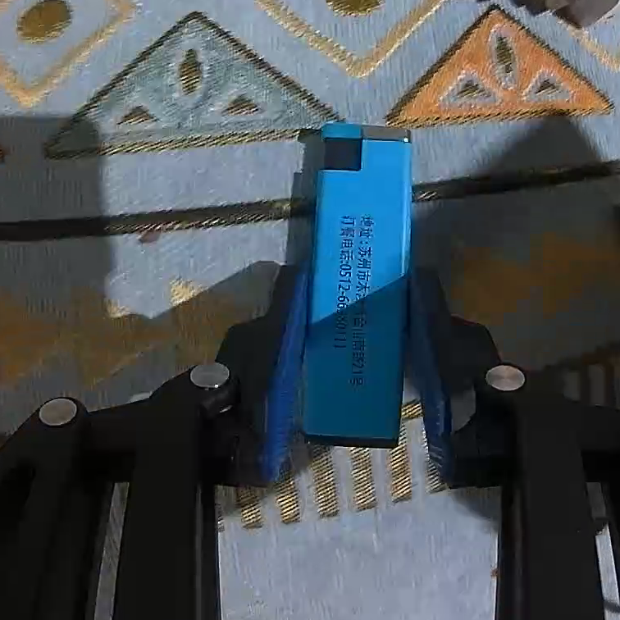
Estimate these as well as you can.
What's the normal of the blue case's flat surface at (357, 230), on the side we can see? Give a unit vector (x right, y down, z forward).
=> [-0.08, -0.08, -0.99]
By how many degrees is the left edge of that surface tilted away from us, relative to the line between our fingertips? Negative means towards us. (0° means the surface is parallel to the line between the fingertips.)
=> 1
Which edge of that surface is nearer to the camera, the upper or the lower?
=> Lower.
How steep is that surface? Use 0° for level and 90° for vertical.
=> 13 degrees.
